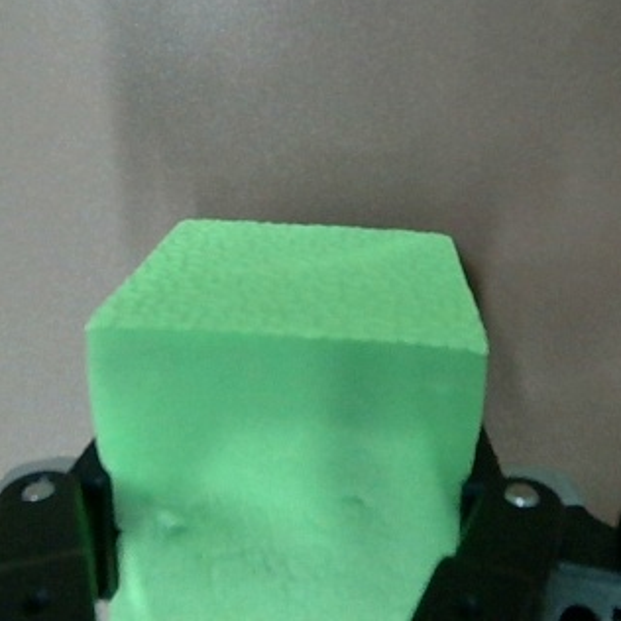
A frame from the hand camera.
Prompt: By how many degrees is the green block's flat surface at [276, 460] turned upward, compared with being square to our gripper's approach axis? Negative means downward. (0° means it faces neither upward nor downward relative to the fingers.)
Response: -7

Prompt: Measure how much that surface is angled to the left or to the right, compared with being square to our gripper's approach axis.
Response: 2° to the left

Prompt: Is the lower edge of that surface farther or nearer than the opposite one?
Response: Farther

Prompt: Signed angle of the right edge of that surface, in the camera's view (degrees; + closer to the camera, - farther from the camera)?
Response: 8

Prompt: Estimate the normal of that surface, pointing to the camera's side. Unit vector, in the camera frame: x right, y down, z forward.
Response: (-0.08, 0.39, -0.92)

